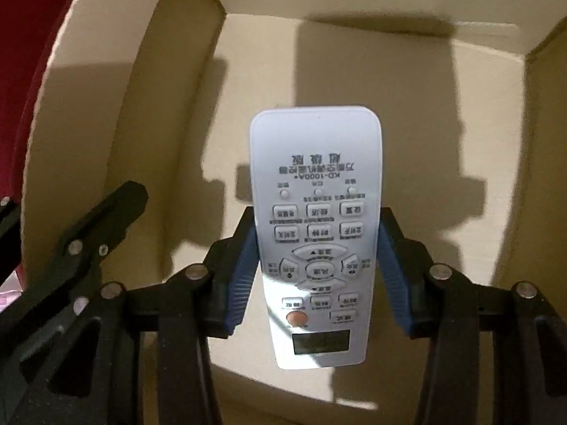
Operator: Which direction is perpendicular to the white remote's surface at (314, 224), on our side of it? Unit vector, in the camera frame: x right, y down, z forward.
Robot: x=-0.04, y=0.32, z=-0.95
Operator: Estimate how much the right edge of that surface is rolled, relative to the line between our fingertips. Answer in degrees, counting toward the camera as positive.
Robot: -4
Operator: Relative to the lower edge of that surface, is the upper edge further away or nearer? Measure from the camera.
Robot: Nearer.
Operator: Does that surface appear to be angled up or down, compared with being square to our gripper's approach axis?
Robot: Up.
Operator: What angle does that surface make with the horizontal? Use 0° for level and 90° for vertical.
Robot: 19 deg.
